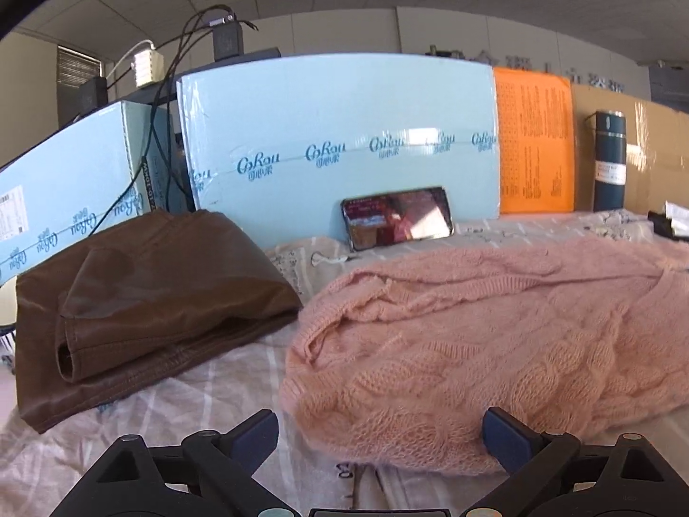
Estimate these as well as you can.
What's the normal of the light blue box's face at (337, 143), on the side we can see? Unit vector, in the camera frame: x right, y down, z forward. x=0.33, y=0.23, z=-0.92
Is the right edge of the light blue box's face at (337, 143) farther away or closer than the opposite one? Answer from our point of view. Farther away.
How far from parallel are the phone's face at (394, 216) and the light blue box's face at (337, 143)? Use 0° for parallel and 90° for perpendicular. 21°.
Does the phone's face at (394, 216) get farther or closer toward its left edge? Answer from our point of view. Closer.
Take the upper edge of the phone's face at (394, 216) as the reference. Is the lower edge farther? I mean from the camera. No.
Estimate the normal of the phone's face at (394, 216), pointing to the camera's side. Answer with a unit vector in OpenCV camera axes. x=0.26, y=-0.11, z=-0.96
